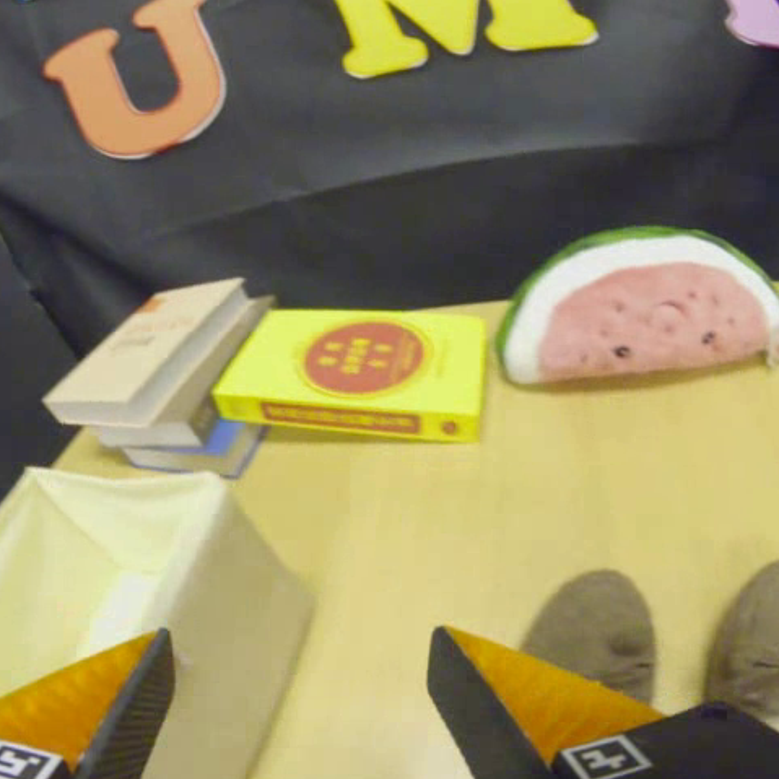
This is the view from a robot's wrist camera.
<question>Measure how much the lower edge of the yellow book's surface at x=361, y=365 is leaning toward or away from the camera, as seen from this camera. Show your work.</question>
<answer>Normal (right, down, forward): (-0.07, -0.74, -0.67)
Result: Toward by 51 deg.</answer>
